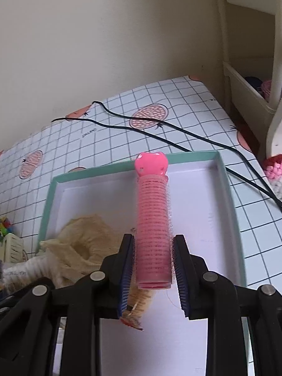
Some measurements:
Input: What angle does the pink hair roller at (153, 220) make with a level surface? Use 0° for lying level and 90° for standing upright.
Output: 3°
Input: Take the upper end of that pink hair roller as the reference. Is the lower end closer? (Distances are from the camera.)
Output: yes
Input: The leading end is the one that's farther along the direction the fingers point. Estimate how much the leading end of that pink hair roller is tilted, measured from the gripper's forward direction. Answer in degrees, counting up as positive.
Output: 41
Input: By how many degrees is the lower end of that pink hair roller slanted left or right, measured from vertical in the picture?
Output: right by 1°
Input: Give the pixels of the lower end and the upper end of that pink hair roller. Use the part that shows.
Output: (154, 289) and (151, 152)
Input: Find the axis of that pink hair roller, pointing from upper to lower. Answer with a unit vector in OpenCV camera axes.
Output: x=-0.02, y=0.82, z=-0.57
